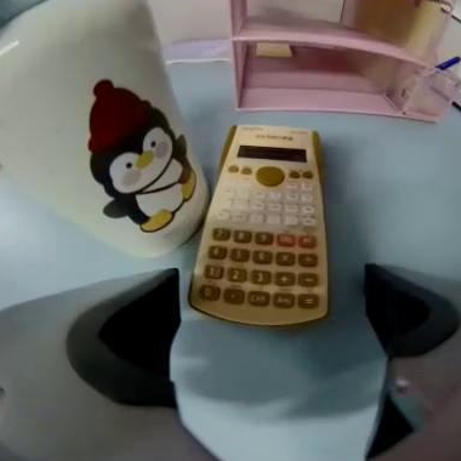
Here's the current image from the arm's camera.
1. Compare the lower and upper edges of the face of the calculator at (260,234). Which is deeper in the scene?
The upper edge.
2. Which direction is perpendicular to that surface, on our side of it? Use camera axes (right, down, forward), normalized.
(-0.17, -0.38, -0.91)
